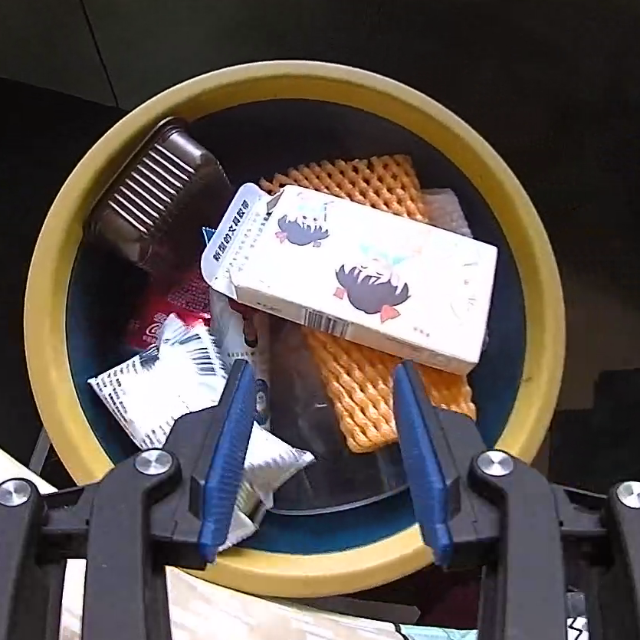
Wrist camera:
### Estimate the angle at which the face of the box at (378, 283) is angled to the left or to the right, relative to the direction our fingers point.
5 degrees right.

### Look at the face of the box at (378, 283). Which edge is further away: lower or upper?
Upper.

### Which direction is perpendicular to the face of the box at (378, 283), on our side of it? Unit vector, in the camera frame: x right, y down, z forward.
x=0.07, y=-0.36, z=-0.93

